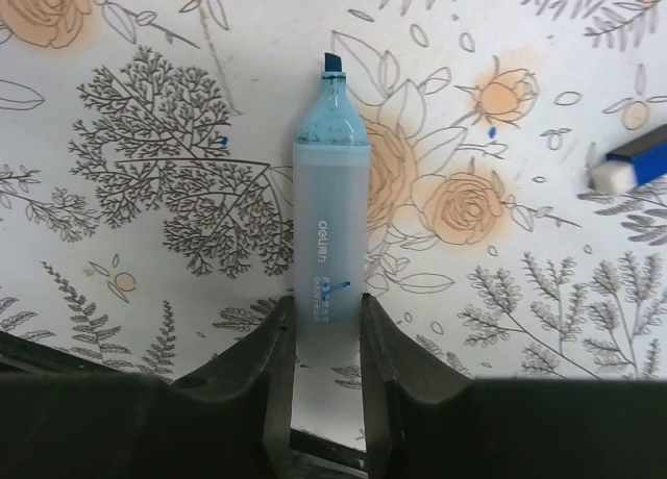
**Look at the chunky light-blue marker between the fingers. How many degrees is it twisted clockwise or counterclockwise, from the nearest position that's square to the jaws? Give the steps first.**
Ends: upper (334, 53); lower (327, 365)
Axis, lower to upper (right, down, forward): (0.03, -0.96, -0.29)
Fingers: (0.01, -0.74, 0.67)
Result: Clockwise by 2 deg

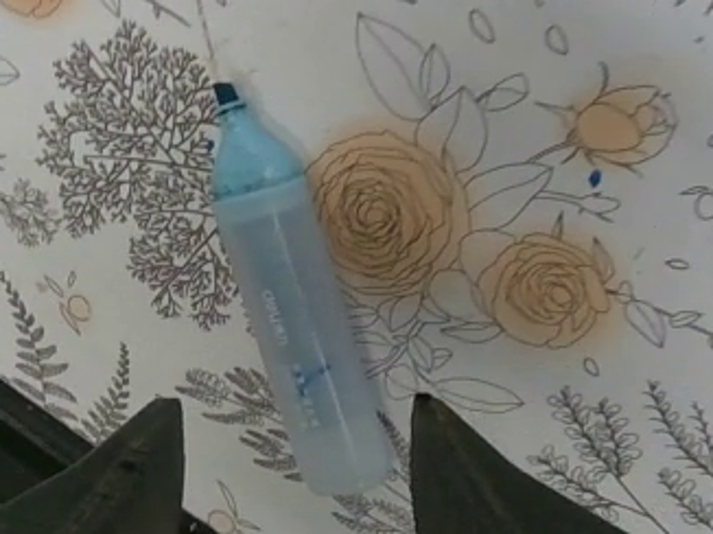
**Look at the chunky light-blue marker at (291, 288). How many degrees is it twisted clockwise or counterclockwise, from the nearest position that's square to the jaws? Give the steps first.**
Ends: upper (231, 80); lower (351, 495)
Axis, lower to upper (right, down, forward): (-0.25, -0.94, -0.24)
Fingers: (-0.03, -0.73, 0.68)
Result: Counterclockwise by 18 deg

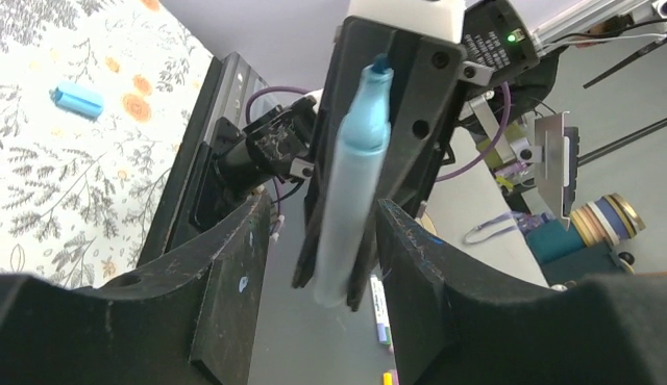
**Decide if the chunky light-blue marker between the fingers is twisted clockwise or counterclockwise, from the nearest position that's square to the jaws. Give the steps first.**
Ends: upper (383, 55); lower (324, 306)
Axis, lower to upper (right, down, forward): (0.16, -0.78, -0.61)
Fingers: (-0.01, -0.82, 0.57)
Result: Clockwise

